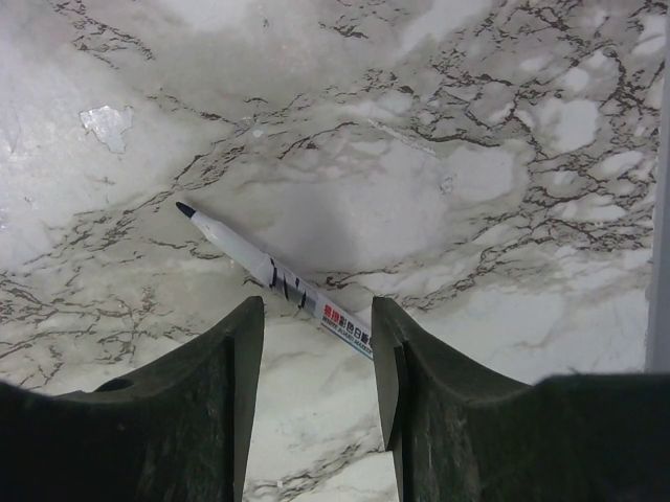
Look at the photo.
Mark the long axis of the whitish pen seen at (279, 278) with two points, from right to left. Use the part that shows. (377, 350) and (177, 202)
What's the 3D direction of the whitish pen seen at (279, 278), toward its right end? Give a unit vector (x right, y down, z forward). (0.73, 0.60, 0.33)
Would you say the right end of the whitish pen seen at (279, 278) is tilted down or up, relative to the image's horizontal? Down
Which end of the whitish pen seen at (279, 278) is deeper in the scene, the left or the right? Right
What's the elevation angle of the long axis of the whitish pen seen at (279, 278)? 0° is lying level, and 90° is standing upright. 4°
